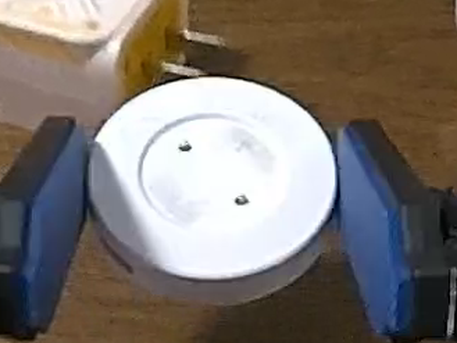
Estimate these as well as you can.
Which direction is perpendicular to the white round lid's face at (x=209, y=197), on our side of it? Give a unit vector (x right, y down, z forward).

x=0.02, y=-0.57, z=-0.82

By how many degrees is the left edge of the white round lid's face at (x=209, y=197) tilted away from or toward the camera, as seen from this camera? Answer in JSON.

{"direction": "none", "degrees": 0}

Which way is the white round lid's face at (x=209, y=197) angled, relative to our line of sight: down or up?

up

